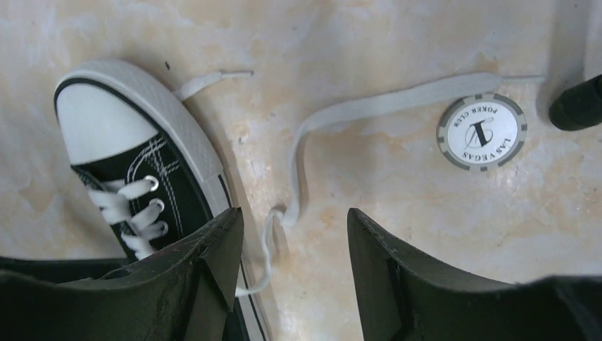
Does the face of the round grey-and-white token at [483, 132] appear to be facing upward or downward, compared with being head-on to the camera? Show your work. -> Normal (right, down, forward): [-0.29, 0.29, -0.91]
Result: down
